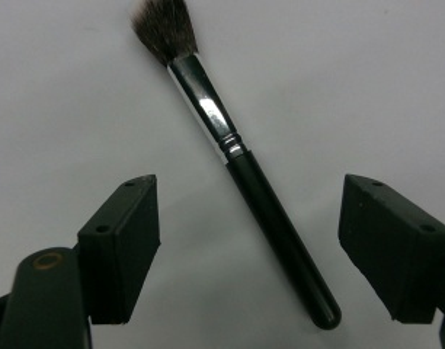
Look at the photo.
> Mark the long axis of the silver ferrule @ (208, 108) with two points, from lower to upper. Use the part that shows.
(236, 156) and (178, 57)
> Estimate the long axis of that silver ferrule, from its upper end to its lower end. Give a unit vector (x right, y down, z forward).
[0.50, 0.86, -0.06]
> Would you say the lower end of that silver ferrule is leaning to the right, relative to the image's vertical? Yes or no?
Yes
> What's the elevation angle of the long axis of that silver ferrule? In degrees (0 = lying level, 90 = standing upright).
1 degree
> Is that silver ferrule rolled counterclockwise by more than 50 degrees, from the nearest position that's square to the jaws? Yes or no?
No
